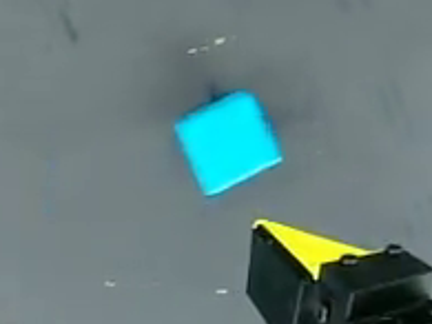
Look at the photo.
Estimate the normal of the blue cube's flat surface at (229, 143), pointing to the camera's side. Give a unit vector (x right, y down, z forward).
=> [0.15, 0.16, -0.98]
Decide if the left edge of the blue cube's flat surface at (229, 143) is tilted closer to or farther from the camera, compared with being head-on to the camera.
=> Closer to the camera
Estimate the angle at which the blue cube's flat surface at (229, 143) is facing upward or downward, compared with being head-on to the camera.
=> 7° downward
